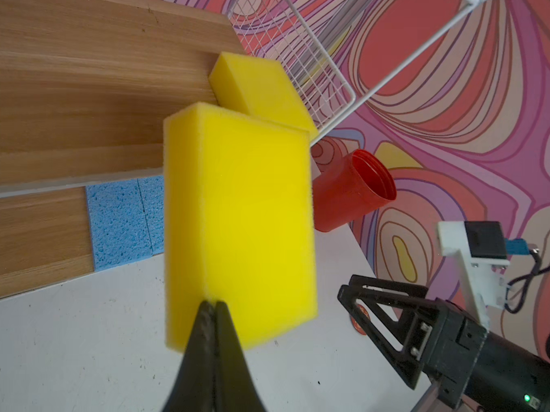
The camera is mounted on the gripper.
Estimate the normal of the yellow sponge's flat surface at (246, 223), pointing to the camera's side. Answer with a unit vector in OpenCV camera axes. [0.73, -0.02, -0.68]
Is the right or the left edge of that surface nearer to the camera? The left edge.
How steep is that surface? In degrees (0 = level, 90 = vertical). 25°.
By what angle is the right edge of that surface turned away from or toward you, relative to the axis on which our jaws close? 34° away from me.
